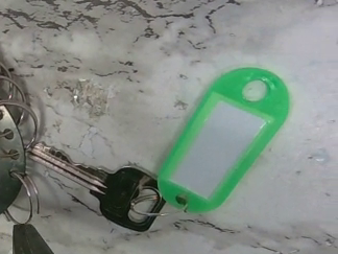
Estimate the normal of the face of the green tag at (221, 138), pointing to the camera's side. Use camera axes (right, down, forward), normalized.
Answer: x=-0.14, y=0.28, z=-0.95
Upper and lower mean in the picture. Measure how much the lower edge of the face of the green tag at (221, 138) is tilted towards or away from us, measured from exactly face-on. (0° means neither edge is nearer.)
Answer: Away from us by 18 deg
